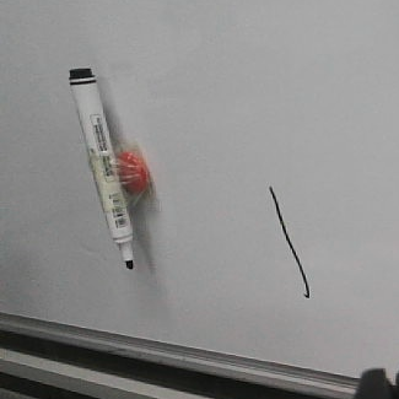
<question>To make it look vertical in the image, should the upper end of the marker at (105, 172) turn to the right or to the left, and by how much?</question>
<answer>turn it to the right by 14 degrees</answer>
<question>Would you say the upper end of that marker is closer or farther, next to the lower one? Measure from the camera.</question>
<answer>closer</answer>
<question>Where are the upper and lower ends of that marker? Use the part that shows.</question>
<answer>(79, 68) and (130, 268)</answer>
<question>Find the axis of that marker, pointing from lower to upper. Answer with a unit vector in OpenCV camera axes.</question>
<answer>x=-0.17, y=-0.95, z=-0.25</answer>
